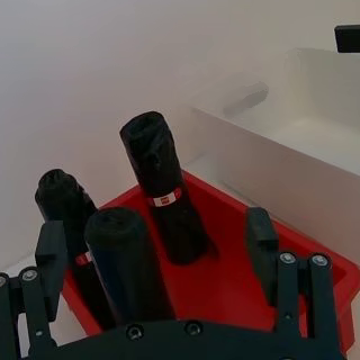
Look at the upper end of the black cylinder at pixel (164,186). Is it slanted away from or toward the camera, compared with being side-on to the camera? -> toward
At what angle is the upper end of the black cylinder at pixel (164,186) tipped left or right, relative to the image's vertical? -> 20 degrees left
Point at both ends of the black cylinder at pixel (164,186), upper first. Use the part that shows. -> (139,115) and (191,261)
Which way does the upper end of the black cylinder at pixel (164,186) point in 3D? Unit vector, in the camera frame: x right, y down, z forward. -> x=-0.26, y=-0.78, z=-0.57
